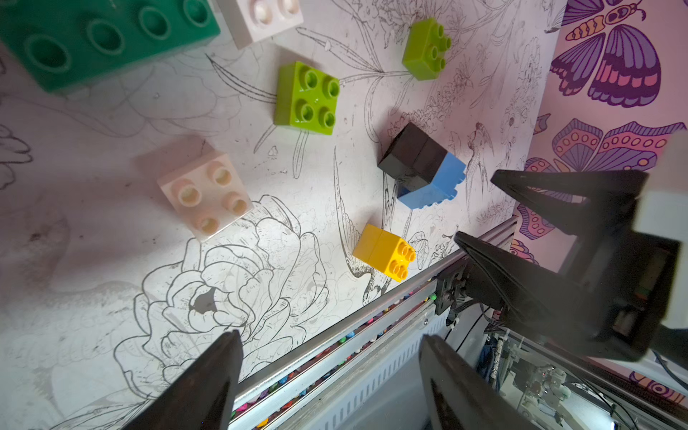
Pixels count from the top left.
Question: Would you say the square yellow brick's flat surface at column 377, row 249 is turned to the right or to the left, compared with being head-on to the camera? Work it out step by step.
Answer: Normal (right, down, forward): [-0.62, -0.31, -0.72]
Result: left

